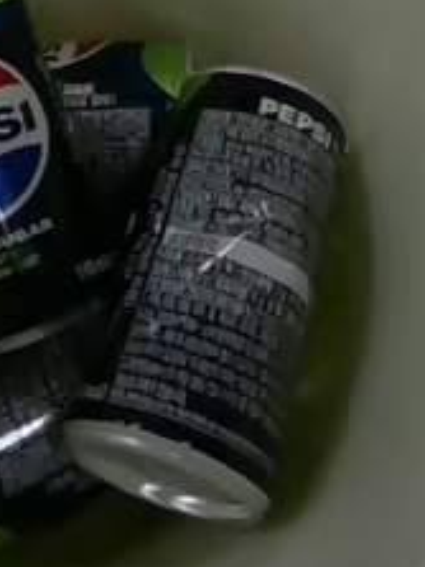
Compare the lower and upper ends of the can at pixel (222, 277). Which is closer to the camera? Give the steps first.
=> Ends: lower (161, 504); upper (276, 77)
Axis, upper to lower (right, down, forward): (-0.27, 0.89, -0.36)
Result: Lower.
